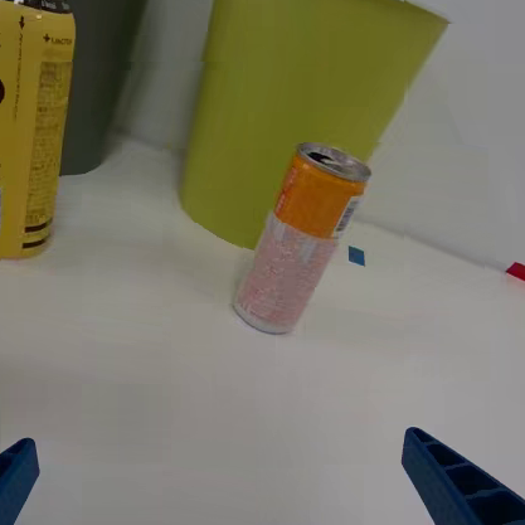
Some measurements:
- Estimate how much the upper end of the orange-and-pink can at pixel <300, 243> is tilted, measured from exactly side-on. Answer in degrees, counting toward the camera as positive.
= 25
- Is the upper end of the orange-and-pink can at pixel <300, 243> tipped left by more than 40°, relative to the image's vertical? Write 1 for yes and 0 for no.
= 0
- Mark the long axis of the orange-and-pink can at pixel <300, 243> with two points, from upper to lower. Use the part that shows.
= <341, 151> and <260, 329>
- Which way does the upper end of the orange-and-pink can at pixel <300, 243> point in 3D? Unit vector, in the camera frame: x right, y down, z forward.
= [0.34, -0.81, -0.47]
